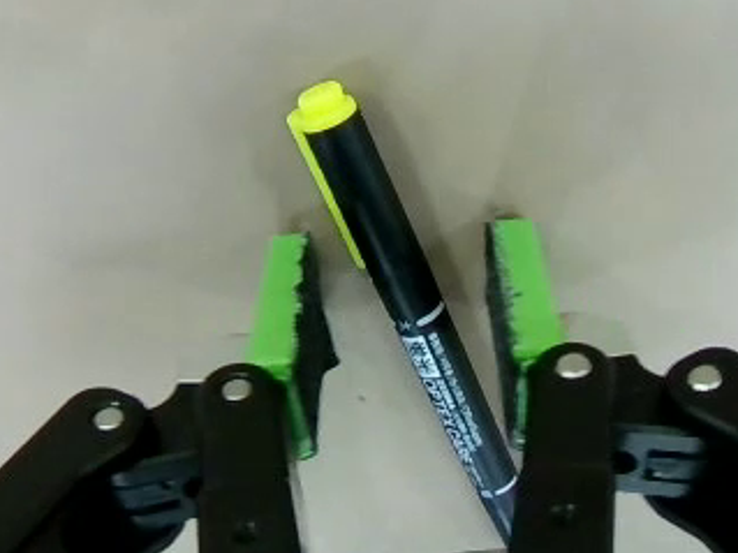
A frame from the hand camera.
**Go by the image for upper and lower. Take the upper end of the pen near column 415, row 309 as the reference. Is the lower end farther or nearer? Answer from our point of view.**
farther

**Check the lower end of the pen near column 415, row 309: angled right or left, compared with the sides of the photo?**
right

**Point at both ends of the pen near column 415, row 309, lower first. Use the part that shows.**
column 521, row 531 and column 312, row 86

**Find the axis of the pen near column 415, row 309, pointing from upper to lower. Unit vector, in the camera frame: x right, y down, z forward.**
(0.38, 0.79, 0.48)

